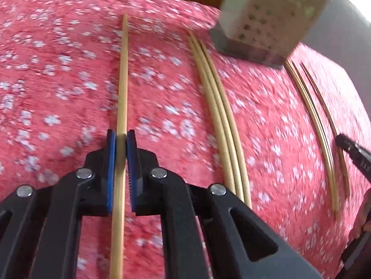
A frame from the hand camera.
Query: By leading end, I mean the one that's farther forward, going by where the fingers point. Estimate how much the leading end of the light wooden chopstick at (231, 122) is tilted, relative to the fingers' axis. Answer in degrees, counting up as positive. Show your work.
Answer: Ends: upper (200, 39); lower (248, 209)
Axis, lower to upper (right, down, forward): x=-0.15, y=-0.91, z=0.39
Fingers: x=-0.32, y=-0.50, z=0.81
Result: 35
